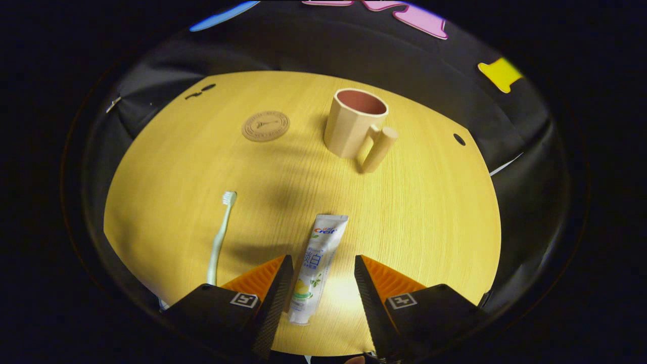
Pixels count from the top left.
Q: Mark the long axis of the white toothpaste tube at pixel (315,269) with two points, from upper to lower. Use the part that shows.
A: (333,212) and (295,323)
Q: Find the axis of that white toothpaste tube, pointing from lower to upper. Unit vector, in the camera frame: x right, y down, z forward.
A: [0.27, -0.85, 0.45]
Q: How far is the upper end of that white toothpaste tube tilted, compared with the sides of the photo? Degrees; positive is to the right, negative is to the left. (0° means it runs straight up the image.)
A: 19
